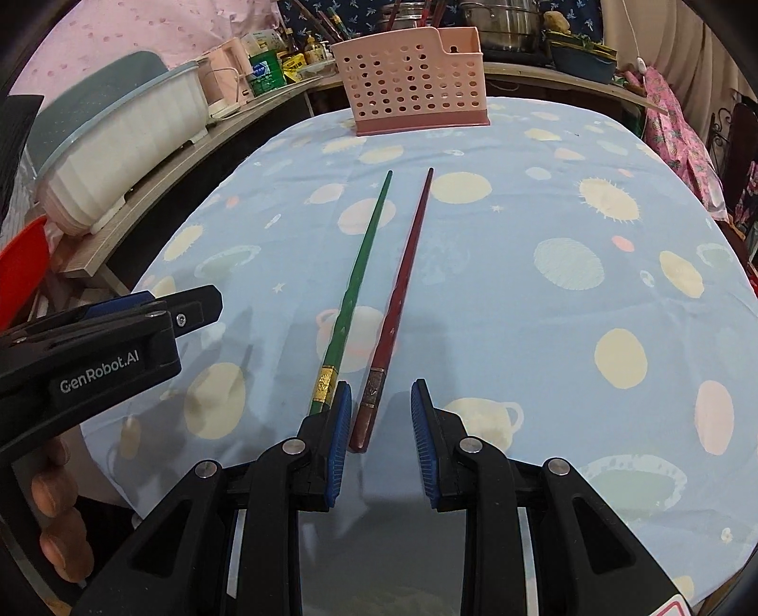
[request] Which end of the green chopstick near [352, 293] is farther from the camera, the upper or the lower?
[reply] the upper end
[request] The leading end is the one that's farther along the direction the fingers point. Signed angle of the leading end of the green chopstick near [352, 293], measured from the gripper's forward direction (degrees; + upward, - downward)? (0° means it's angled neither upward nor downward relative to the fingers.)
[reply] 41
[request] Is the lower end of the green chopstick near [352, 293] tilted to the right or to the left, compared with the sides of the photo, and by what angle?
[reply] 17° to the left
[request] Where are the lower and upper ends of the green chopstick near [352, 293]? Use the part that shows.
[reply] [317, 416] and [390, 171]
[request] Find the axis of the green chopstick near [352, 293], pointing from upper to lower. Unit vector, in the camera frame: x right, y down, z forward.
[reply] x=-0.18, y=0.80, z=-0.58
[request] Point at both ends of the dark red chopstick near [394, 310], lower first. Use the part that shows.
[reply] [355, 453] and [431, 168]
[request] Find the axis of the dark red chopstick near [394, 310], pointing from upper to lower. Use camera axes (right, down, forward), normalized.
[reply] x=-0.24, y=0.79, z=-0.56
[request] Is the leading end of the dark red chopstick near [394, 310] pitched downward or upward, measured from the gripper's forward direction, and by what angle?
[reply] 42° upward
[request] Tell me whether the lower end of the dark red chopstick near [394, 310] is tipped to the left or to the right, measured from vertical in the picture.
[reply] to the left
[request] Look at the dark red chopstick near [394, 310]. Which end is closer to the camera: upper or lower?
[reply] the lower end
